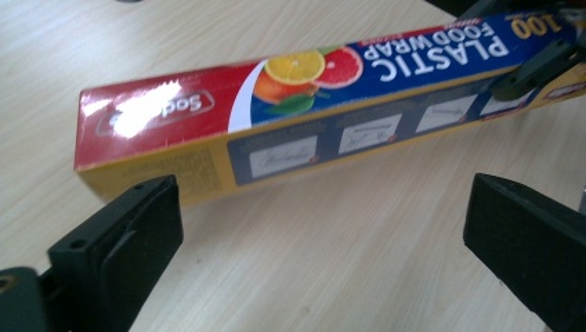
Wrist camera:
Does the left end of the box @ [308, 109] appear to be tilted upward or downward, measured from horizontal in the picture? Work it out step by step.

Ends: left [73, 165]; right [584, 44]
Result: down

